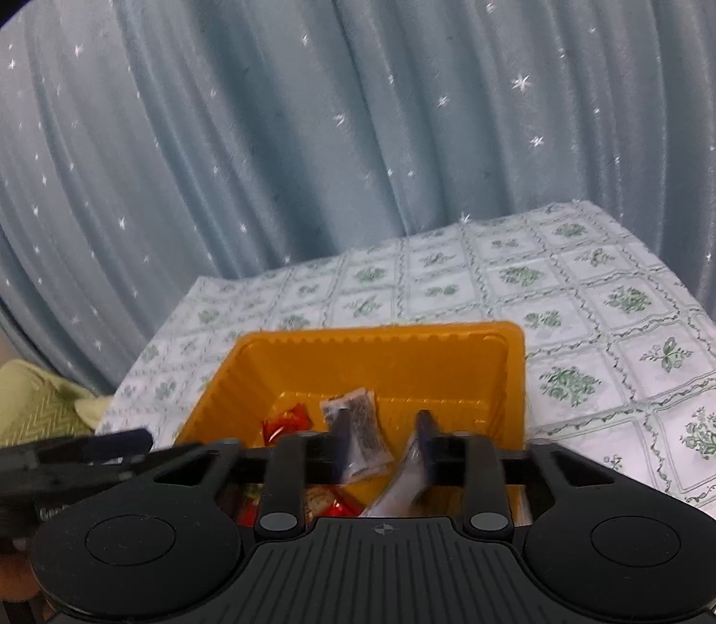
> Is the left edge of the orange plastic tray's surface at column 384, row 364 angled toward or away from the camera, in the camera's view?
Away
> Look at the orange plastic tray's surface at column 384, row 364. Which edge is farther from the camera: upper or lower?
Lower
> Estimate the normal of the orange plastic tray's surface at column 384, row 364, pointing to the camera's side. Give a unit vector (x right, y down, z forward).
[-0.38, 0.46, -0.80]
